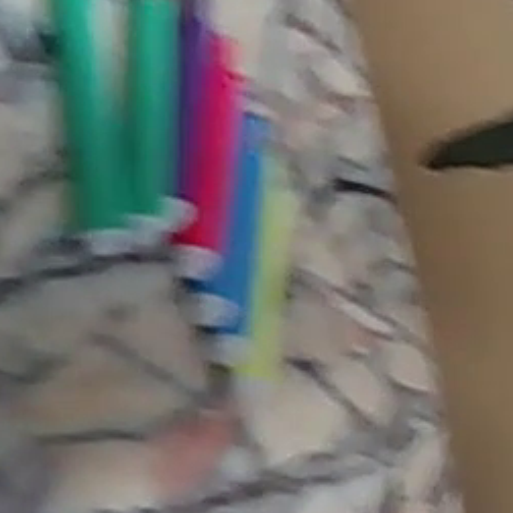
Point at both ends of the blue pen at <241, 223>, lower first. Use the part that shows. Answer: <222, 335> and <260, 112>
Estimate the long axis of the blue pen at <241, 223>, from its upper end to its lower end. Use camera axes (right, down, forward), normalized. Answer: (-0.13, 0.78, -0.62)
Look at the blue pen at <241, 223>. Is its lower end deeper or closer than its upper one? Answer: Closer
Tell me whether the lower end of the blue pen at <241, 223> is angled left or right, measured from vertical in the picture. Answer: Left
